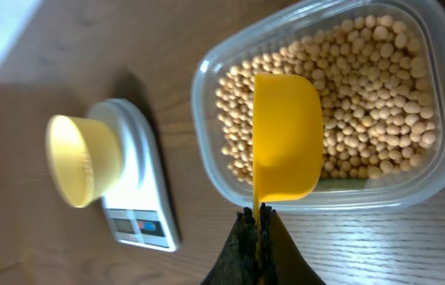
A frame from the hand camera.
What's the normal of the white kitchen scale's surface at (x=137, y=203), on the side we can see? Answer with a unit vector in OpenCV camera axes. [-0.62, 0.26, -0.74]
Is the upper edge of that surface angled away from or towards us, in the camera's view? Towards us
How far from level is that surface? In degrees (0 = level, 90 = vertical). 7 degrees
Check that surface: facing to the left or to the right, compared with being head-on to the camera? To the left
